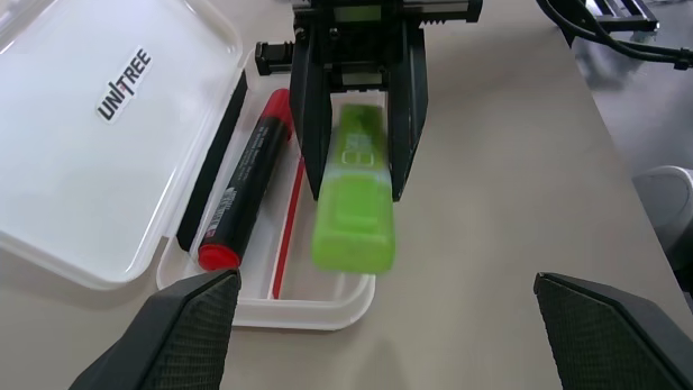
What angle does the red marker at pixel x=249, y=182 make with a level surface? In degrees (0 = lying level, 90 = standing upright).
1 deg.
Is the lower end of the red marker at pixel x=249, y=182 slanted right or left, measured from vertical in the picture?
Left.
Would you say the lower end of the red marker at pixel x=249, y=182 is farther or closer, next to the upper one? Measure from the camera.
Closer.
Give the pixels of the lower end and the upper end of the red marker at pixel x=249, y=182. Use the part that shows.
x=212, y=272 and x=288, y=90
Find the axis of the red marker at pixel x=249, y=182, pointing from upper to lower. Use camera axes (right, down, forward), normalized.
(-0.16, 0.71, -0.69)
